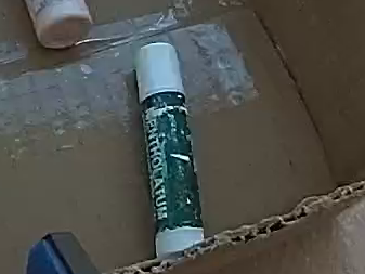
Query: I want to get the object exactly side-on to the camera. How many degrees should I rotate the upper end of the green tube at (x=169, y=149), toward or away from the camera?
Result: turn it 19° toward the camera
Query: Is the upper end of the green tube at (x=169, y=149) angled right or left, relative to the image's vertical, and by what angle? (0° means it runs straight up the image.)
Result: 7° left
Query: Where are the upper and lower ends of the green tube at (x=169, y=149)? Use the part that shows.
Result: (x=153, y=42) and (x=180, y=257)
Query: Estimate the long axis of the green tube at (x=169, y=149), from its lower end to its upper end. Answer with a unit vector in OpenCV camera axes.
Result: x=-0.15, y=-0.93, z=0.34
